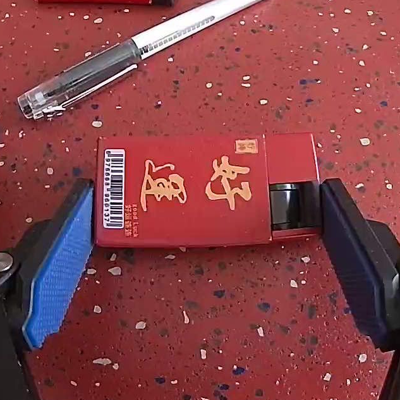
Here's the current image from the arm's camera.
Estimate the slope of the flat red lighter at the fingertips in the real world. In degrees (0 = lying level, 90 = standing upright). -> 2 degrees.
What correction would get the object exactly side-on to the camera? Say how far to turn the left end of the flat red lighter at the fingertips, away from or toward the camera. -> Turn it 1 degree away from the camera.
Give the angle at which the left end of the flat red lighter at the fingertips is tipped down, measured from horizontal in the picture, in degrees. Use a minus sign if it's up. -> 3
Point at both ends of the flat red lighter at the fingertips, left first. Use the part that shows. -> (93, 194) and (319, 184)
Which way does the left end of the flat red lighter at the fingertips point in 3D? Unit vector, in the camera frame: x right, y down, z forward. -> (-1.00, 0.04, 0.00)
